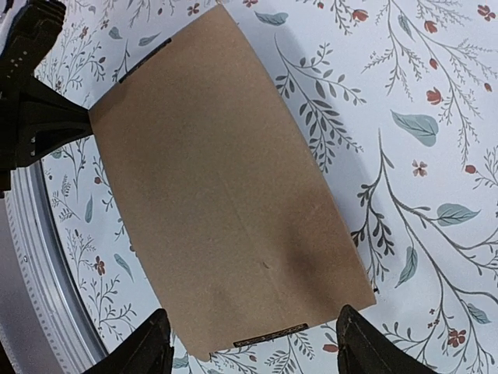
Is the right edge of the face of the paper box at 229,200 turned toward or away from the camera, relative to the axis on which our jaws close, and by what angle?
17 degrees toward
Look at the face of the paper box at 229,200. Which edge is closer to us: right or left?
right
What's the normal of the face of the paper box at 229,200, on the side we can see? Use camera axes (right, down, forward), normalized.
x=-0.31, y=0.04, z=-0.95
